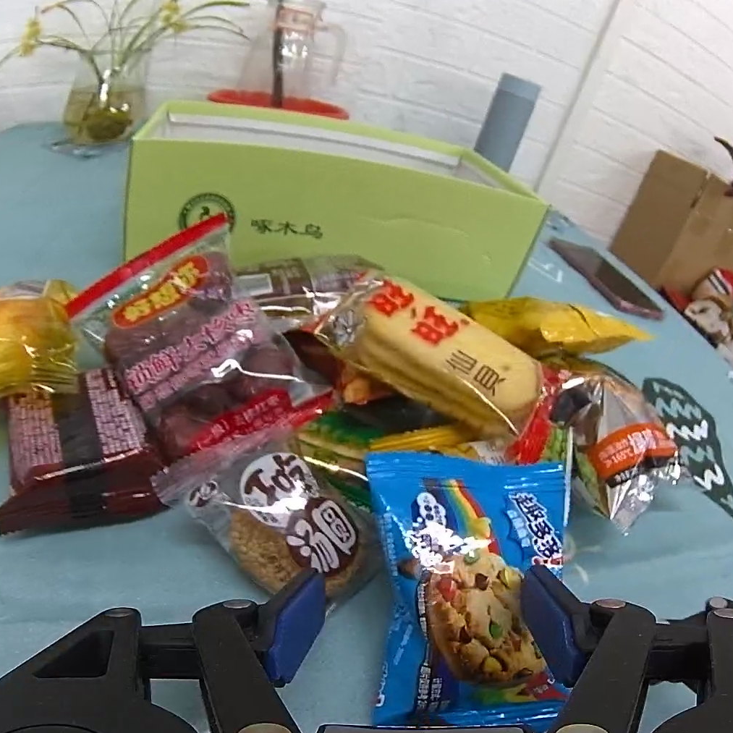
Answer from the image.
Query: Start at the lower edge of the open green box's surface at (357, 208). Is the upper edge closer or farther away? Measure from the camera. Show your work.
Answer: Normal (right, down, forward): (0.22, 0.59, -0.77)
Result: Closer.
